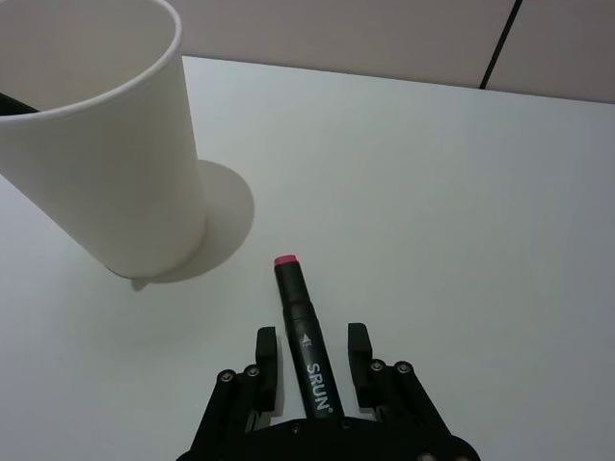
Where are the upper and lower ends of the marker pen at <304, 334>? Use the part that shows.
<284, 255> and <327, 421>
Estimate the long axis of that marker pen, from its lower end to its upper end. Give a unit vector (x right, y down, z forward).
[-0.25, -0.80, 0.55]
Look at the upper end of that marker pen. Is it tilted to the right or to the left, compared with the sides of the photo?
Left.
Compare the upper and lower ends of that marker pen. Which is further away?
Upper.
